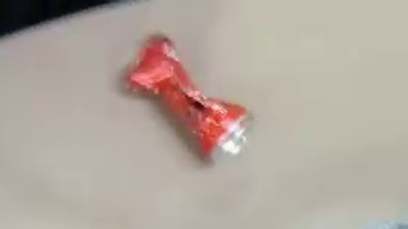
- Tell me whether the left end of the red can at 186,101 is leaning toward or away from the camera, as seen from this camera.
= Away.
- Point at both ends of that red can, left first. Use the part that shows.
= 134,51 and 239,151
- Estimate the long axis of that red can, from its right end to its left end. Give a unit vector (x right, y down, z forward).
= x=-0.68, y=-0.66, z=0.32
